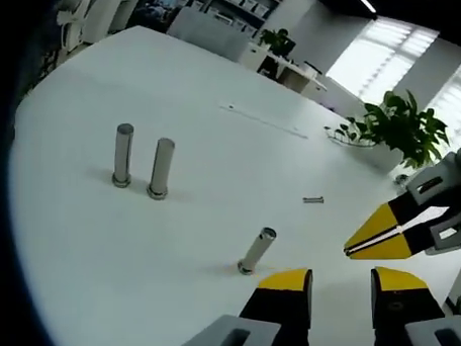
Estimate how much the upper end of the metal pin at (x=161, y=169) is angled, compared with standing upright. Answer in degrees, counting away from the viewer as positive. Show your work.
Ends: upper (x=166, y=138); lower (x=158, y=200)
Axis, lower to upper (right, down, forward): [0.31, -0.76, -0.57]
Up: [0.36, -0.73, -0.58]
Result: 2
